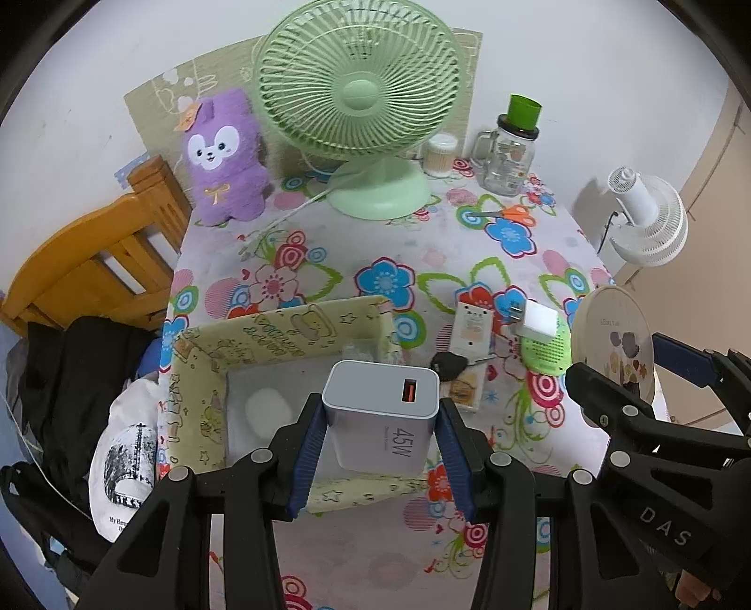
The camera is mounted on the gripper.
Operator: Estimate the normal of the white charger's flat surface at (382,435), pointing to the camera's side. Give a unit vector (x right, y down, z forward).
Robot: (-0.12, 0.51, -0.85)
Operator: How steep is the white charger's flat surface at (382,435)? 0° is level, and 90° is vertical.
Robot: 62 degrees
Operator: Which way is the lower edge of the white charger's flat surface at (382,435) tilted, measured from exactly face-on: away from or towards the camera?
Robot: Away
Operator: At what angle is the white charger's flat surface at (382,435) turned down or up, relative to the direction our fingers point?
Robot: Down by 20 degrees
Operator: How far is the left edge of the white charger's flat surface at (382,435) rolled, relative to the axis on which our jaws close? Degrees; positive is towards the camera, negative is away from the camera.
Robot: -7
